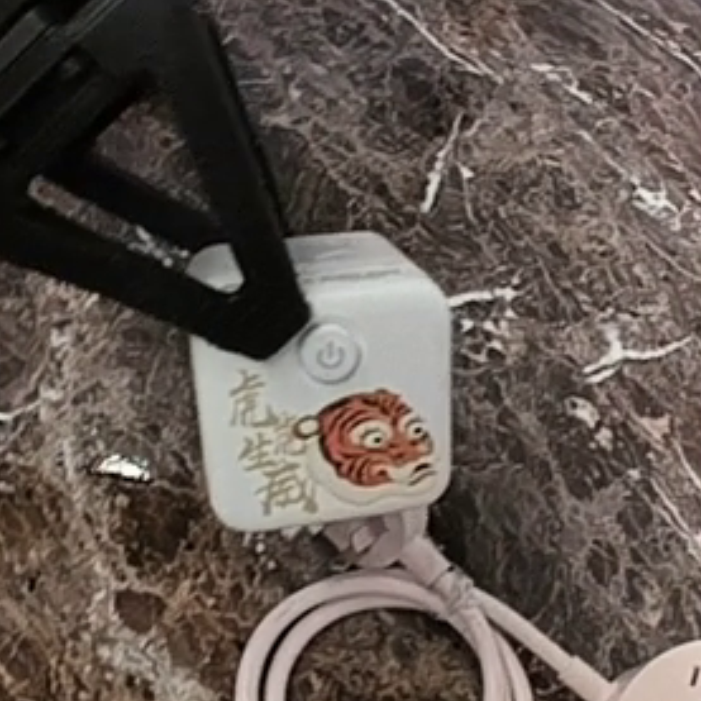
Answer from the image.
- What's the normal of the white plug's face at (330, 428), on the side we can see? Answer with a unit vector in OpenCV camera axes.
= [0.18, 0.35, -0.92]
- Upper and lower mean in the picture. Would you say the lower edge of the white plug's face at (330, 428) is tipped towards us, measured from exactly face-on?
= no
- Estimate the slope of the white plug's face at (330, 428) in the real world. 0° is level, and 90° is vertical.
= 55 deg
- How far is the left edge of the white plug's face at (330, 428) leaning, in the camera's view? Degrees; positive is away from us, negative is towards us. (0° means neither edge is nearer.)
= -10
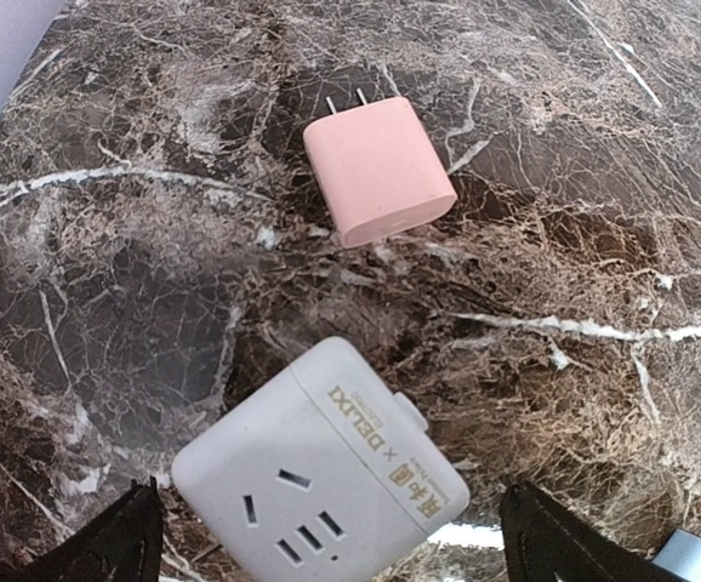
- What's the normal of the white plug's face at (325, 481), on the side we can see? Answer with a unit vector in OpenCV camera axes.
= [-0.01, -0.17, -0.99]
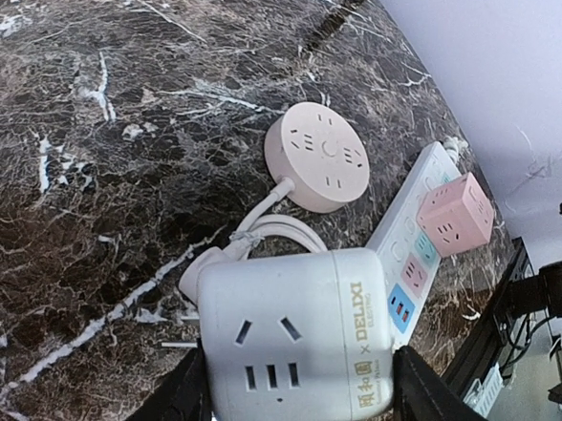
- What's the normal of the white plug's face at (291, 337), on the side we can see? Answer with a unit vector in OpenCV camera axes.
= [-0.07, -0.21, -0.97]
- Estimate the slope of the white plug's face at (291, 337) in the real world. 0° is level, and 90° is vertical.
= 37 deg
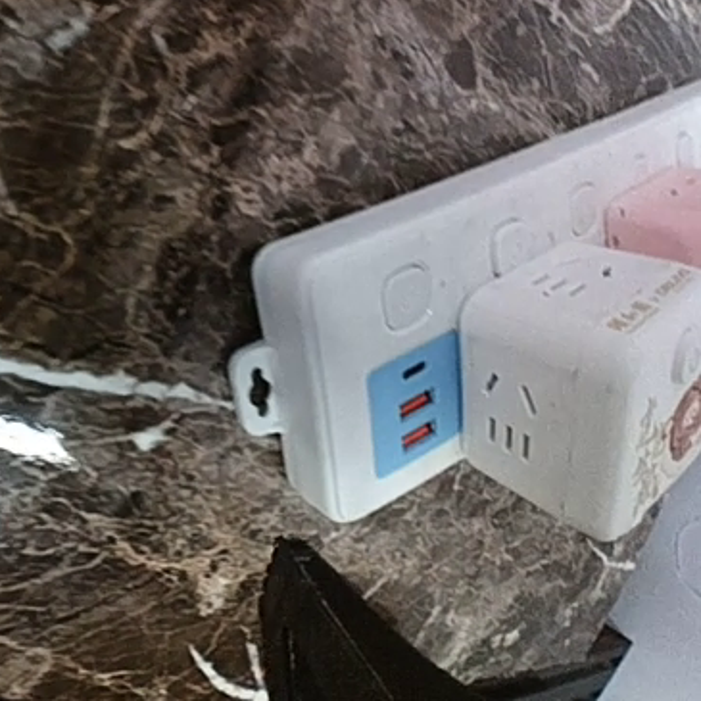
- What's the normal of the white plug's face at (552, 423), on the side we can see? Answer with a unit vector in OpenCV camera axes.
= [-0.82, 0.33, -0.47]
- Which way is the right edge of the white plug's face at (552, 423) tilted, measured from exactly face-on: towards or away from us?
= towards
